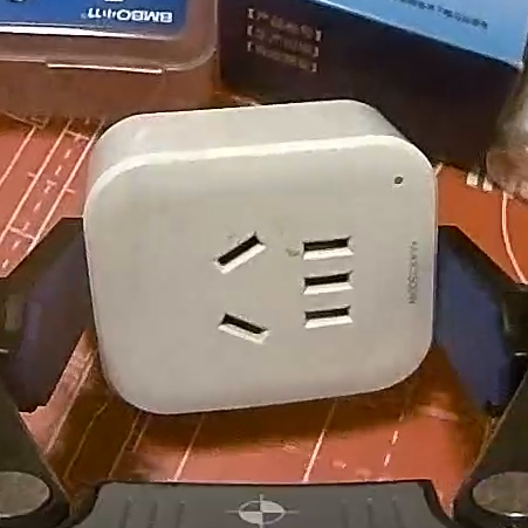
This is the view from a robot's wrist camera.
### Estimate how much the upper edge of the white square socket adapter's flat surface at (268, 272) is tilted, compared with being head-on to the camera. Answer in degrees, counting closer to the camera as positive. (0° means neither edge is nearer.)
25

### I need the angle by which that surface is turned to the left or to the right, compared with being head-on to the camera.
right by 6°

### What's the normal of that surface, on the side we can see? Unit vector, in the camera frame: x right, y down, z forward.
(0.09, 0.41, -0.91)

